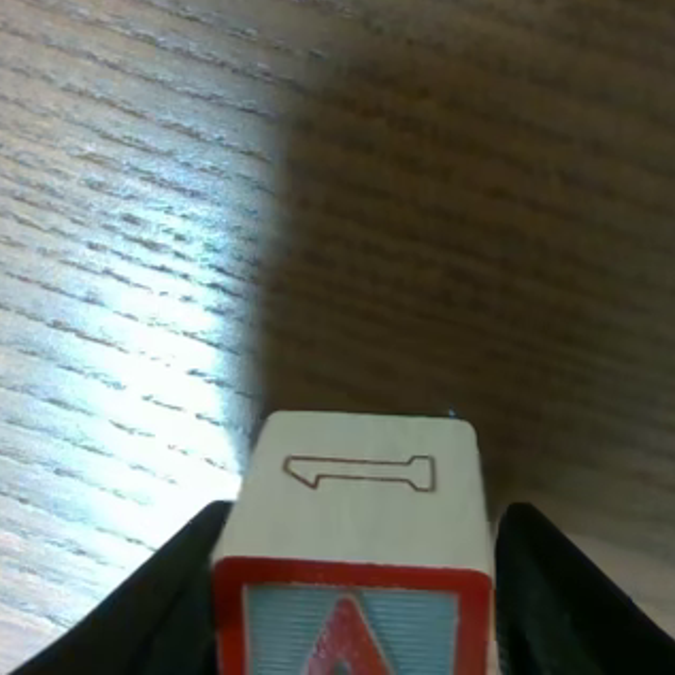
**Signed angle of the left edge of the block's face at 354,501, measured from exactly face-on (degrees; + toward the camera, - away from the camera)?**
-1

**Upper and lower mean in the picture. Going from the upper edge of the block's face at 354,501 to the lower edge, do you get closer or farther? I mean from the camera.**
Closer.

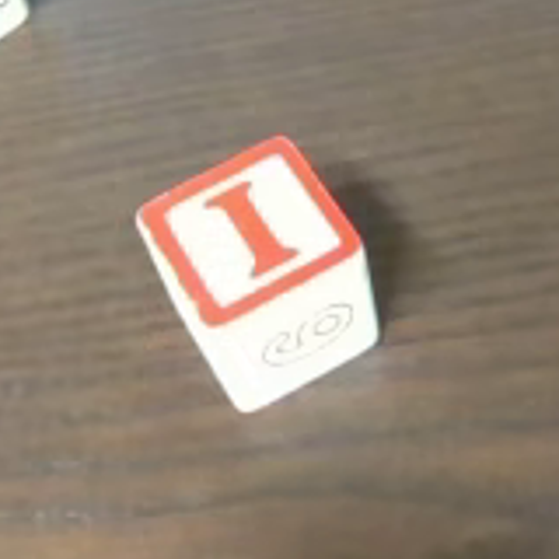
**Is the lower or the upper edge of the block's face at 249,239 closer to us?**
The lower edge.

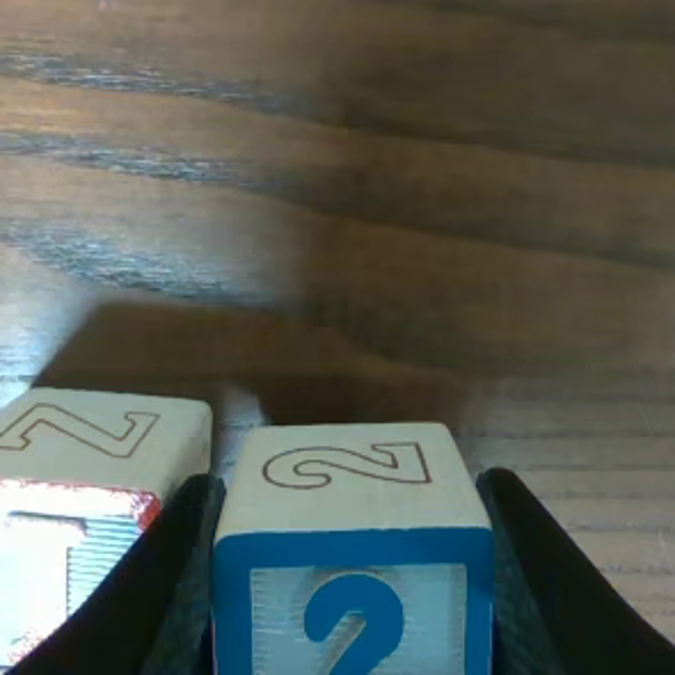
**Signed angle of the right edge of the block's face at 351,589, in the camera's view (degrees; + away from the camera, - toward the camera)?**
4

